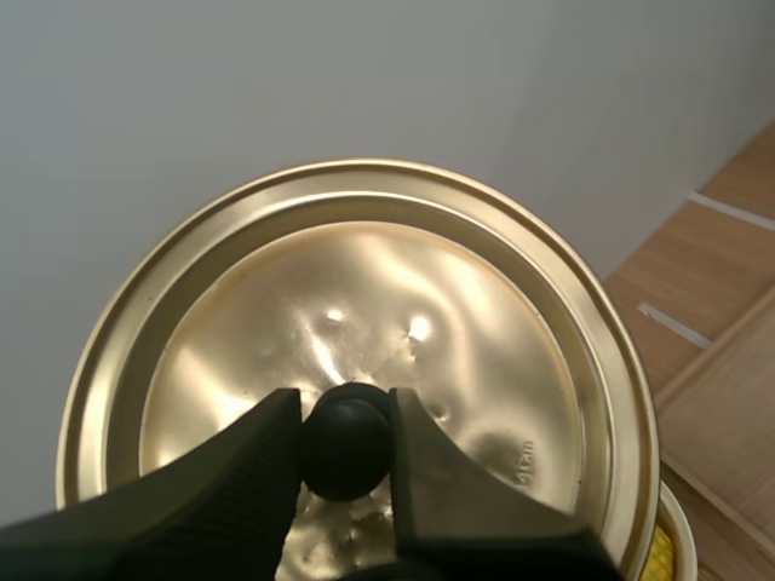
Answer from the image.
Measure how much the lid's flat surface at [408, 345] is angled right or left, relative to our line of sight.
0 deg
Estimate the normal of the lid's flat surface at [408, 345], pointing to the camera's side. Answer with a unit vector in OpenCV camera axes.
x=-0.05, y=-0.17, z=-0.98
